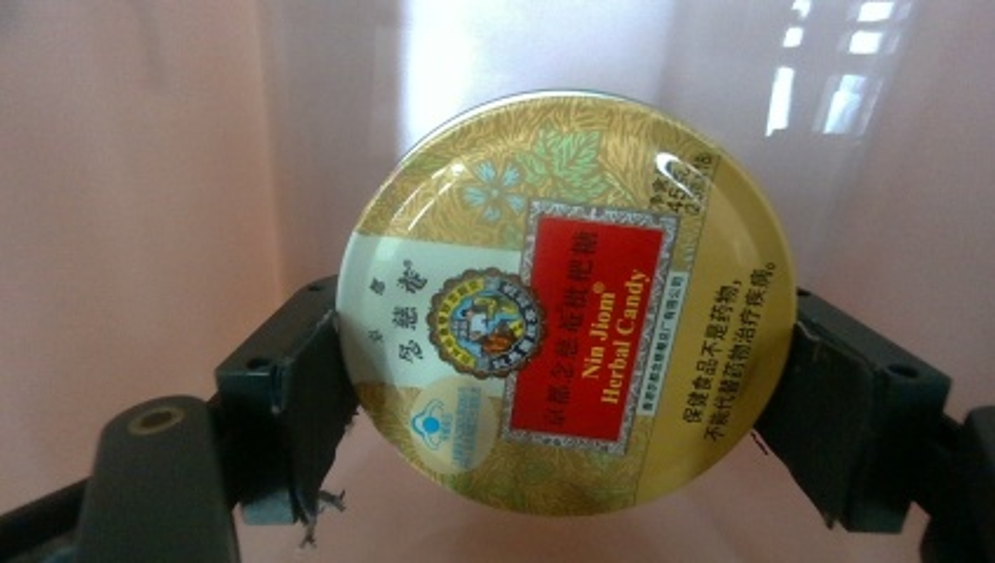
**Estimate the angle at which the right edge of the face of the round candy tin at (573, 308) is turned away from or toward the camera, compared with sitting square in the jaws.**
Toward the camera by 3 deg.

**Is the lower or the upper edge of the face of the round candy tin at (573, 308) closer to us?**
The upper edge.

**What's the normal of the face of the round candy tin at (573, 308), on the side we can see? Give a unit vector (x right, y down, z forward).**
x=-0.05, y=0.29, z=-0.95

